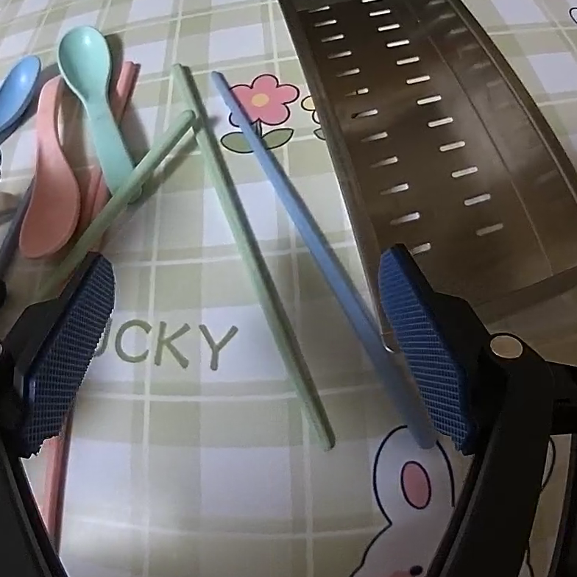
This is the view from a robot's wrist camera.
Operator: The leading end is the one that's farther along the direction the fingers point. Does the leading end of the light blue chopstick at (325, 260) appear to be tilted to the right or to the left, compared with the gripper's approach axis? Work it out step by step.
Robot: Ends: upper (214, 72); lower (433, 446)
Axis, lower to upper (right, down, forward): (-0.44, -0.84, 0.32)
Fingers: (-0.09, -0.54, 0.84)
Result: left
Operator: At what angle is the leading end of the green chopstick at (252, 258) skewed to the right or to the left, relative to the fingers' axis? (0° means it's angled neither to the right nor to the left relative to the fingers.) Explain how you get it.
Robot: Ends: upper (178, 64); lower (330, 449)
Axis, lower to upper (right, down, forward): (-0.37, -0.87, 0.32)
Fingers: (-0.09, -0.54, 0.84)
Result: 23 degrees left
